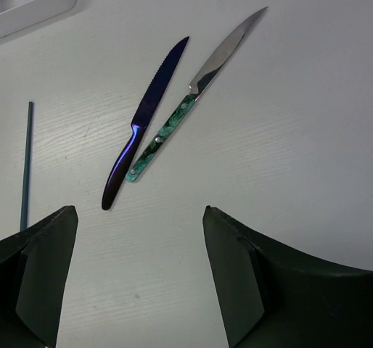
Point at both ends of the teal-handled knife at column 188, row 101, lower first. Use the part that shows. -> column 129, row 181 and column 260, row 2
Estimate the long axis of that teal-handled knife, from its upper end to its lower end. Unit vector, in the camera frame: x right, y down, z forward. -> [-0.59, 0.80, -0.02]
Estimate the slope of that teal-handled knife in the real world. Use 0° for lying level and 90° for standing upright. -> 2 degrees
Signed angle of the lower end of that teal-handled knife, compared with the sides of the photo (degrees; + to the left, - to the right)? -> 36
